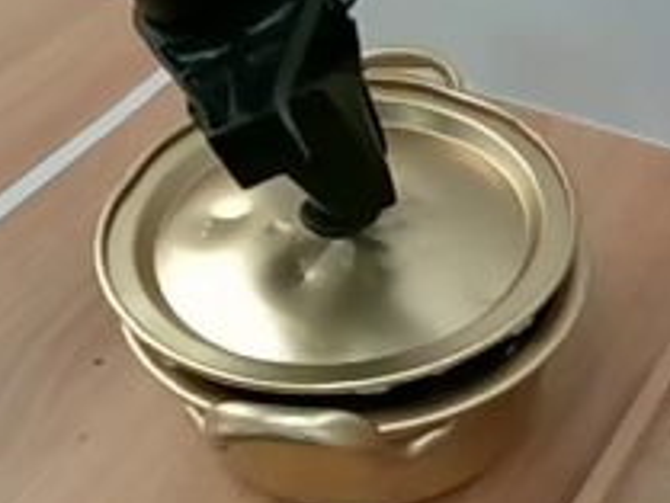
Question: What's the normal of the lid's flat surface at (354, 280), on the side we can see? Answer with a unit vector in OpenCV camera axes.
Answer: (-0.10, -0.77, -0.63)

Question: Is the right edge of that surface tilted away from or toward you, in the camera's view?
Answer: toward me

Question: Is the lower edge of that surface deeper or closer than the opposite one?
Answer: closer

